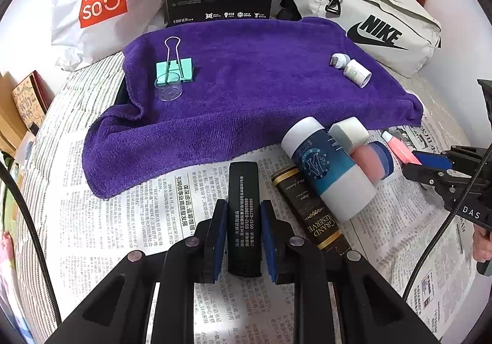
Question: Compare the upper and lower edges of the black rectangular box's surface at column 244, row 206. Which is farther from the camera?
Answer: The upper edge.

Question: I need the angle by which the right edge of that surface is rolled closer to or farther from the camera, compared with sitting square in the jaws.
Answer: 2° closer to the camera.

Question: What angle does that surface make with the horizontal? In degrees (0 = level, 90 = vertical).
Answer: 5°.

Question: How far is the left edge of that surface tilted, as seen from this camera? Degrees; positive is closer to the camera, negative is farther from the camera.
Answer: -1

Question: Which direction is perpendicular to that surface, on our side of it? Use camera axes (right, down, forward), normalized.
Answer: [-0.01, -0.48, -0.88]

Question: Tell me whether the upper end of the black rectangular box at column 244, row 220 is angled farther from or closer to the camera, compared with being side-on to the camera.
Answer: Farther from the camera.

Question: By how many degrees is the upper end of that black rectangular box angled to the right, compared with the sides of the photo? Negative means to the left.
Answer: -2

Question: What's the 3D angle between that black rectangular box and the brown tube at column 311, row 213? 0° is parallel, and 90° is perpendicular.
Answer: 29°.

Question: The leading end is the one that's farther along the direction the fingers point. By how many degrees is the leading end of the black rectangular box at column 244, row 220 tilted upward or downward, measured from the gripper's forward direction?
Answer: 42° upward.

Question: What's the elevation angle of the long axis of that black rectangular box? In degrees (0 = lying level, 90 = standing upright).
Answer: 3°.

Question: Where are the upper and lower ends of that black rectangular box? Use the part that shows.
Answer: column 242, row 161 and column 246, row 277

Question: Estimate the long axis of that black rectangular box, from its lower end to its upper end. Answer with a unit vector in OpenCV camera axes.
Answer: [-0.04, -0.88, 0.48]

